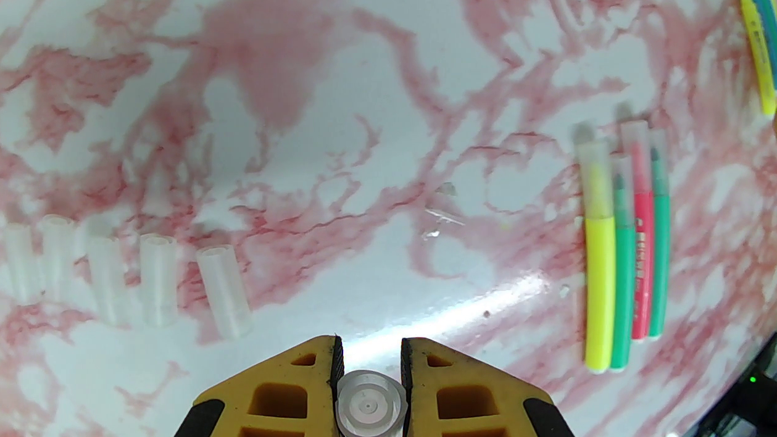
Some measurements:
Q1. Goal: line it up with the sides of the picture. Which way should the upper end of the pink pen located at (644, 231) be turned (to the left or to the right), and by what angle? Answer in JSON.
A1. {"turn": "right", "degrees": 1}

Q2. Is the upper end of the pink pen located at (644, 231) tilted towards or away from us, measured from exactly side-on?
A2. towards

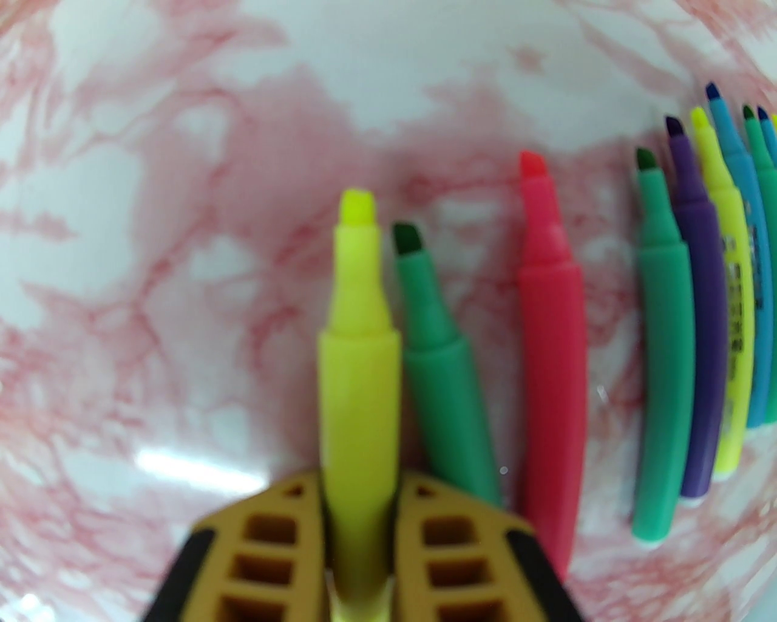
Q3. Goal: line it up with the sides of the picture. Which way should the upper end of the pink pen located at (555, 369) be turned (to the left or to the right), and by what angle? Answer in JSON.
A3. {"turn": "right", "degrees": 2}

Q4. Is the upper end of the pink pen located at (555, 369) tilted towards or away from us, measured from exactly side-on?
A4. towards

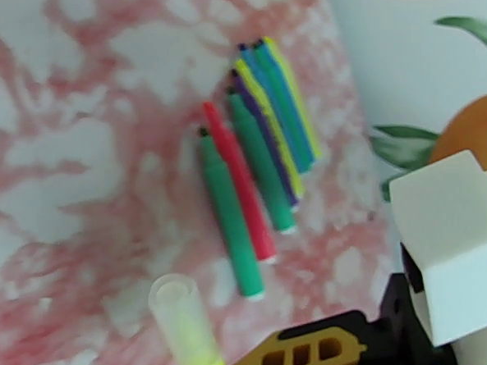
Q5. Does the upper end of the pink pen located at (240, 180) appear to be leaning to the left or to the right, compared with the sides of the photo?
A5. left

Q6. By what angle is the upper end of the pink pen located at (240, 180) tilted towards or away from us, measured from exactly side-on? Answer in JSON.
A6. {"direction": "towards", "degrees": 11}

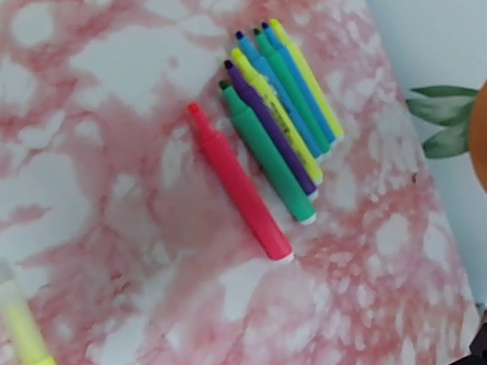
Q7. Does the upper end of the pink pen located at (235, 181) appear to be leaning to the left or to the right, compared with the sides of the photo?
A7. left

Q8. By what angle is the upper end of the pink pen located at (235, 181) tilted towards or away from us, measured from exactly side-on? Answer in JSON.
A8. {"direction": "towards", "degrees": 11}

